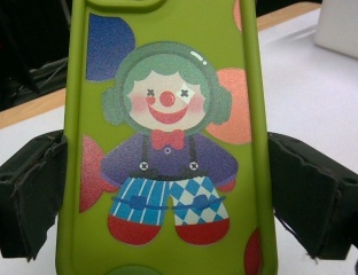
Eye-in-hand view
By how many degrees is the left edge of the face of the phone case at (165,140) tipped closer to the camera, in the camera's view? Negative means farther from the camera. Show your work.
Normal (right, down, forward): [0.15, -0.18, -0.97]
Result: 6
